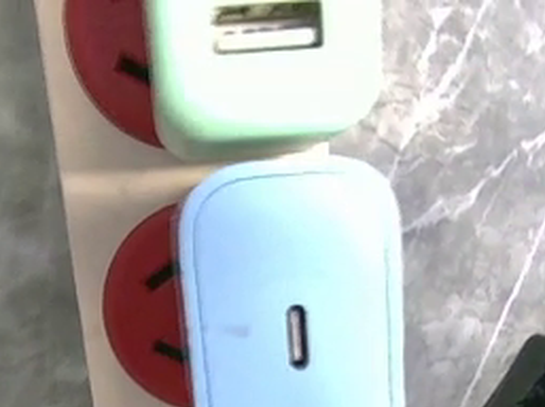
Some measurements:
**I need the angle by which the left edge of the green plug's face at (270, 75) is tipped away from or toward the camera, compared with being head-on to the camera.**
12 degrees toward

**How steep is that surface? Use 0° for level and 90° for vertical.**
37 degrees

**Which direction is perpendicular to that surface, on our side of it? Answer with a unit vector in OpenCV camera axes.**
x=0.20, y=-0.04, z=-0.98

